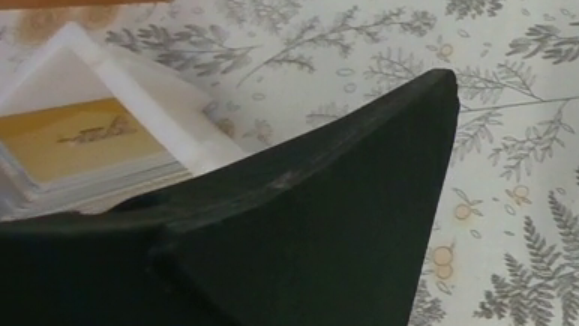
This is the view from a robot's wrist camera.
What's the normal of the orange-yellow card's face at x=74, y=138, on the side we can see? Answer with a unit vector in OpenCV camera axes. x=0.18, y=-0.73, z=-0.66
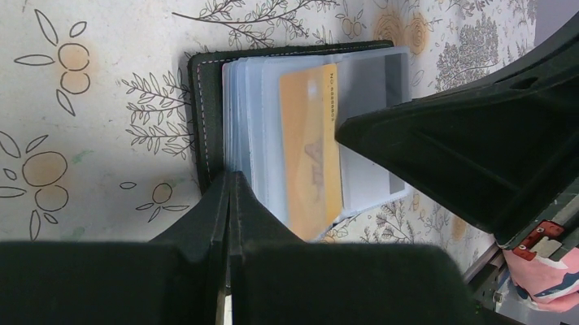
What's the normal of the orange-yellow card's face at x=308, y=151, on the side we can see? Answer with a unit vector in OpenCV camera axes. x=0.80, y=0.14, z=-0.59
